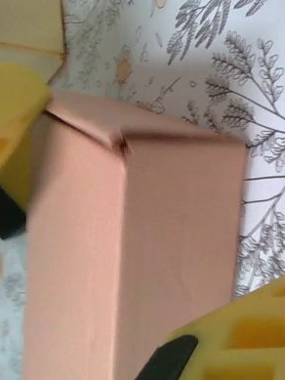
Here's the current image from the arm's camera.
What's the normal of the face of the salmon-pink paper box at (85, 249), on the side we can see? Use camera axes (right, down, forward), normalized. (-0.91, 0.10, -0.40)
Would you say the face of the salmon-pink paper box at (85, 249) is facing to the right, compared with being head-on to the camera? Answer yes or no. no
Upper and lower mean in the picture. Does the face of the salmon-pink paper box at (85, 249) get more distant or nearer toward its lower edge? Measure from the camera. more distant
